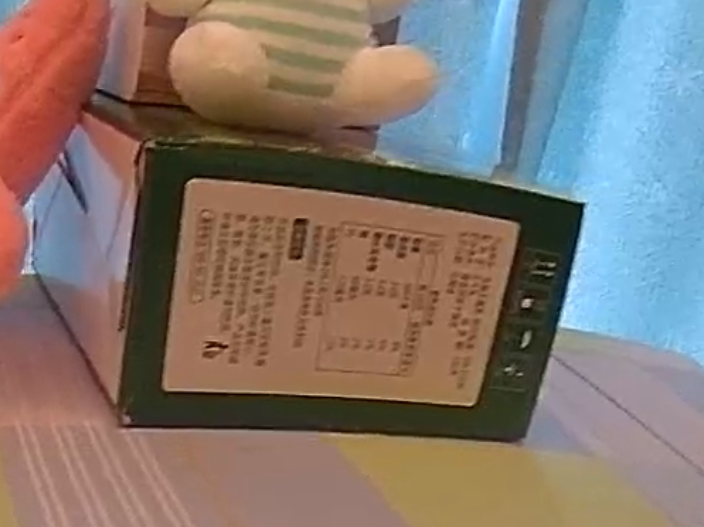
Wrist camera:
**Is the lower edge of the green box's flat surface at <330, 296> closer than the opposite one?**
nope

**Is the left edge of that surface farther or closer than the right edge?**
closer

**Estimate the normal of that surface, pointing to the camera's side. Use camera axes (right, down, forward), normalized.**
(0.38, 0.23, -0.89)

